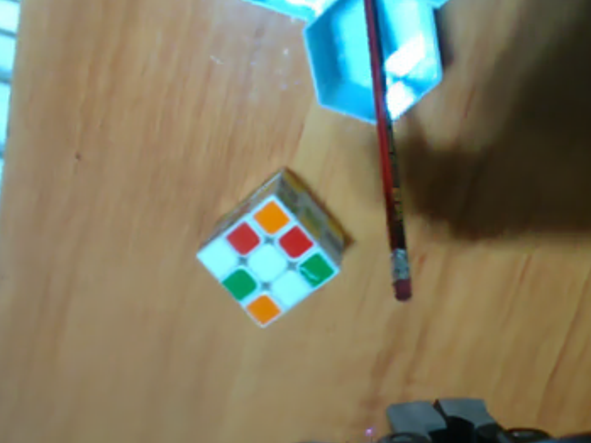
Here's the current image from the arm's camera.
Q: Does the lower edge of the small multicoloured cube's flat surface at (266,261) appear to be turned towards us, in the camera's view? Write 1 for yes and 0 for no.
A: 0
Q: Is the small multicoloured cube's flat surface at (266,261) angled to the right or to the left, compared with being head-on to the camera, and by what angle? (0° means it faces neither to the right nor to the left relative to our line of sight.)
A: 8 degrees left
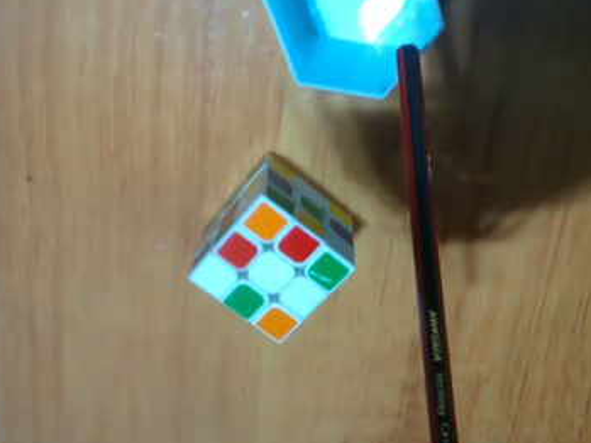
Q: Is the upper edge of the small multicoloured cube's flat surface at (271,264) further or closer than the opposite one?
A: closer
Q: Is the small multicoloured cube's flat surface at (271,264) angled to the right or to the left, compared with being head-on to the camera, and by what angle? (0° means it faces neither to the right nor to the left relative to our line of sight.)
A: 4 degrees left
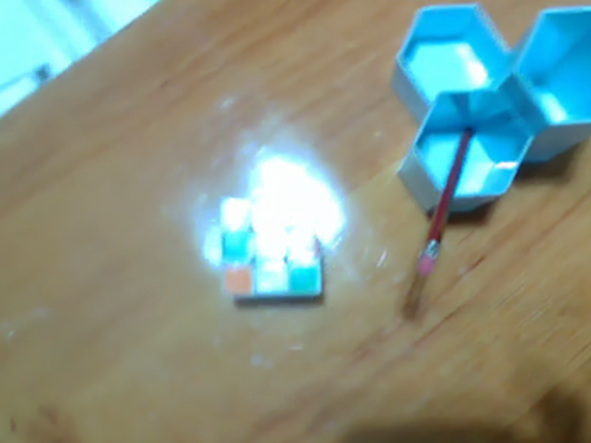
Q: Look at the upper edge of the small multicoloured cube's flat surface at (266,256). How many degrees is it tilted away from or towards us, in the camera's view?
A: 4 degrees away
